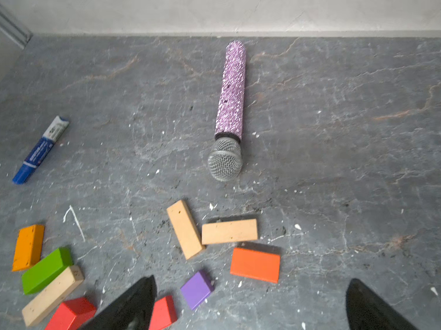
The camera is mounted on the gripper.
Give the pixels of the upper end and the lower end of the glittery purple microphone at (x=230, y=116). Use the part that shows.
(x=238, y=40) and (x=222, y=181)
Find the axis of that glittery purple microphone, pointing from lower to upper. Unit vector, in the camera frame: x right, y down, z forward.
[0.12, -0.90, 0.42]
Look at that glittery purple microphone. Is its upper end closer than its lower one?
No
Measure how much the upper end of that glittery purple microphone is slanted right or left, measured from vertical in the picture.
Right by 7 degrees
